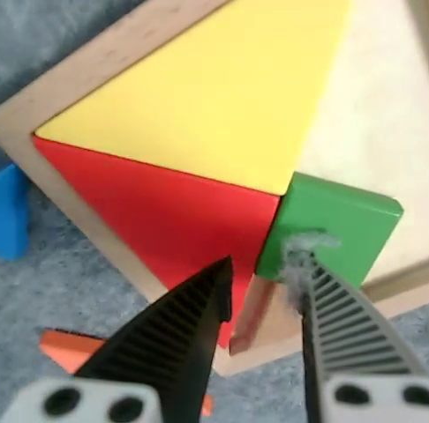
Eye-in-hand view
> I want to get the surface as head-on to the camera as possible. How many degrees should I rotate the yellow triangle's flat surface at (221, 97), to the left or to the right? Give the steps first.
Normal (right, down, forward): x=-0.08, y=0.55, z=-0.83
Result: Turn it 4° to the right
